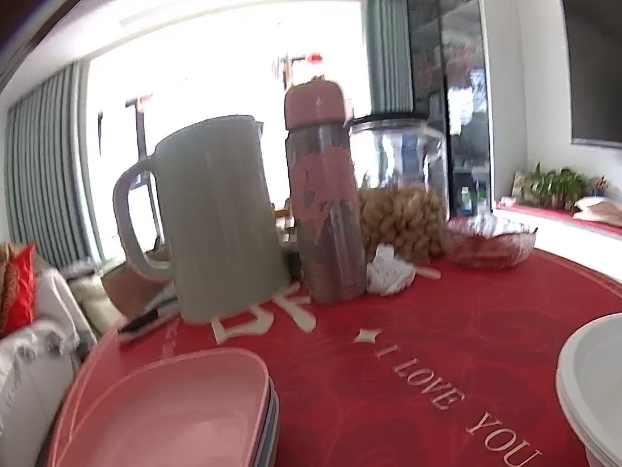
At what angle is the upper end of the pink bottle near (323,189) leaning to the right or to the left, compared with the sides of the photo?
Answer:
5 degrees left
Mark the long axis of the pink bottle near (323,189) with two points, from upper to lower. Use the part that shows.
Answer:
(317,79) and (337,301)
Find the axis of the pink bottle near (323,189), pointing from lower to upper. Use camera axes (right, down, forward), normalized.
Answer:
(-0.15, -0.98, -0.10)
